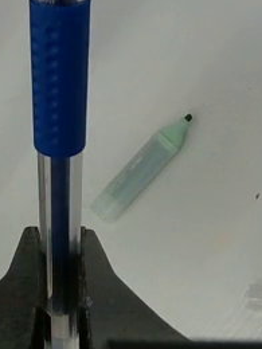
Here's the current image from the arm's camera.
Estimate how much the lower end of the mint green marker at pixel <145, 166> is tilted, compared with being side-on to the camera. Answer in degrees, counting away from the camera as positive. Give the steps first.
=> Ends: lower <99, 217>; upper <191, 115>
Axis, upper to lower (right, down, forward): (-0.66, 0.74, 0.11)
Result: 5
